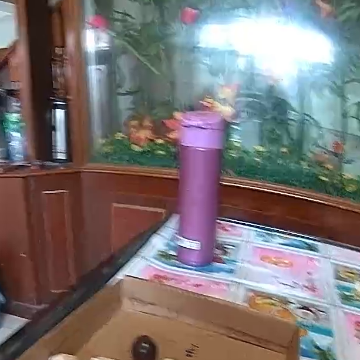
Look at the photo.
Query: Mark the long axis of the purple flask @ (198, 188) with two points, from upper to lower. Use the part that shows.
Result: (199, 110) and (193, 266)
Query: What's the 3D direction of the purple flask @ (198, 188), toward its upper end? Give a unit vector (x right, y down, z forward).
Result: x=0.05, y=-0.98, z=-0.17
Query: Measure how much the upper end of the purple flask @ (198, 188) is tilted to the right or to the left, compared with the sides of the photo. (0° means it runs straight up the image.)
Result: to the right by 3°
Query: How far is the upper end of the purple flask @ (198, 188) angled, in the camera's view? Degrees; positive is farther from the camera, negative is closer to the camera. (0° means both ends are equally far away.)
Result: -11
